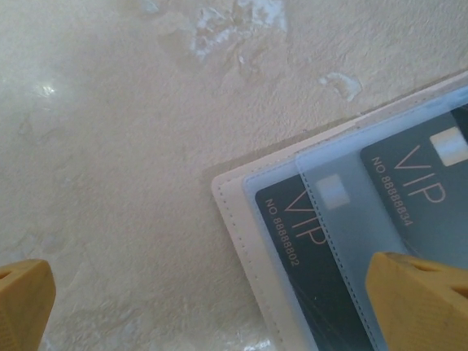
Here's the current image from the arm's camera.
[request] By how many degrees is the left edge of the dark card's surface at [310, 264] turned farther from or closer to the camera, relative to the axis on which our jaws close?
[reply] 15 deg farther from the camera
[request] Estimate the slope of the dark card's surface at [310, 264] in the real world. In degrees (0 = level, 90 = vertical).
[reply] 2 deg
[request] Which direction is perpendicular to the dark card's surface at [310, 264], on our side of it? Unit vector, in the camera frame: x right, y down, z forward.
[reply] (-0.17, 0.01, -0.98)
